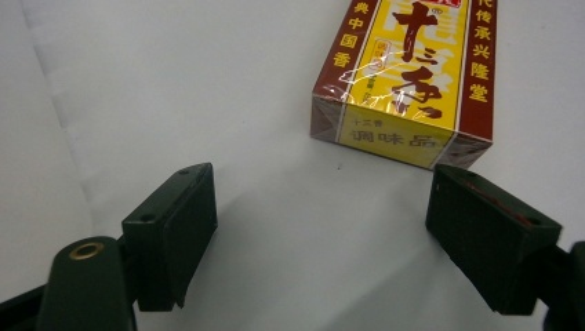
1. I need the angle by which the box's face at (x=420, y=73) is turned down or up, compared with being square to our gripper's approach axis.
up by 45 degrees
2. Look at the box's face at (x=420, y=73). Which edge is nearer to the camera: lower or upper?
lower
